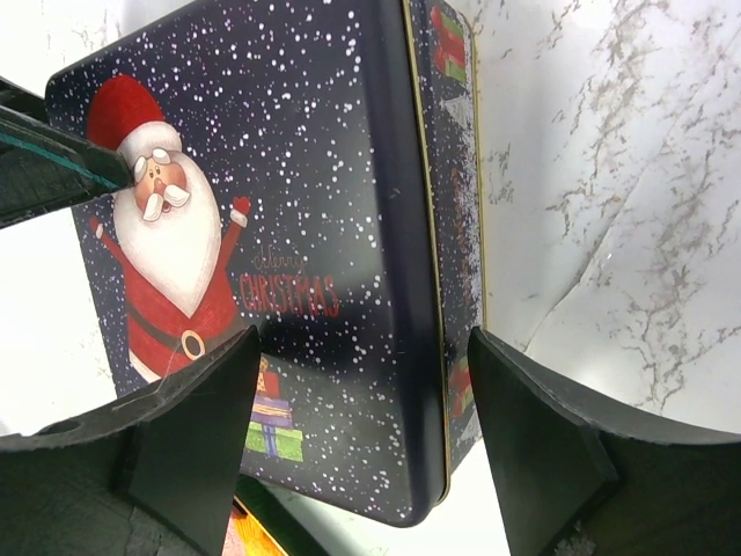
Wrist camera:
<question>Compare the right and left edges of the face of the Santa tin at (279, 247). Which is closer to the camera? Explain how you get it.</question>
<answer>Normal (right, down, forward): x=-0.52, y=0.22, z=-0.83
Result: The right edge.</answer>
